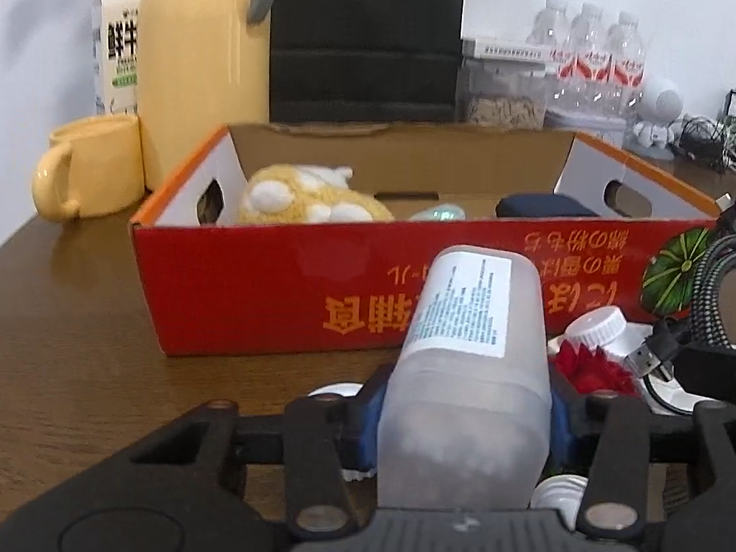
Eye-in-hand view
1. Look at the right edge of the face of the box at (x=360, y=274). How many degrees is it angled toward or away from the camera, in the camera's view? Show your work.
Normal (right, down, forward): x=0.09, y=0.53, z=-0.85
Result: 5 degrees away from the camera
